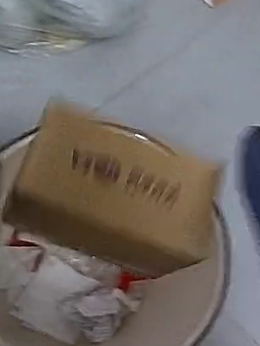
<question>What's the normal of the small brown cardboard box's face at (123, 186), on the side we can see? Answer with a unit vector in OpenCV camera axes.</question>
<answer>x=0.26, y=-0.42, z=-0.87</answer>
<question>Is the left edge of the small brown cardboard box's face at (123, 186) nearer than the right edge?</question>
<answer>Yep.</answer>
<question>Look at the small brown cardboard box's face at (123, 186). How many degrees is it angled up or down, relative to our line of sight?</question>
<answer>24 degrees up.</answer>
